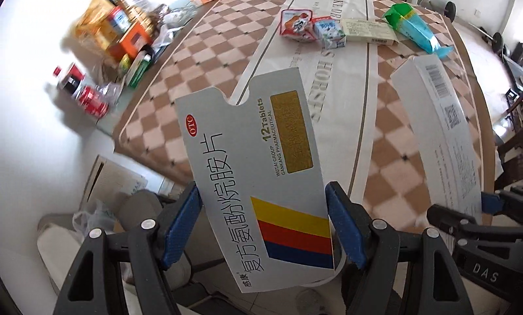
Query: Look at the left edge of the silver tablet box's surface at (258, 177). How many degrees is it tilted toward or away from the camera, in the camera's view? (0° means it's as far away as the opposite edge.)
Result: away by 3 degrees
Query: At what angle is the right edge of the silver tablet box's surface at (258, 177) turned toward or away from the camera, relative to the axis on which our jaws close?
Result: toward by 2 degrees
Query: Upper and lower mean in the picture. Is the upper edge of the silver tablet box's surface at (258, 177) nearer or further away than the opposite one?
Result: nearer
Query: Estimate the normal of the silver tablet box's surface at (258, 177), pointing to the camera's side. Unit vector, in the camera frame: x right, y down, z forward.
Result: x=-0.03, y=0.19, z=-0.98
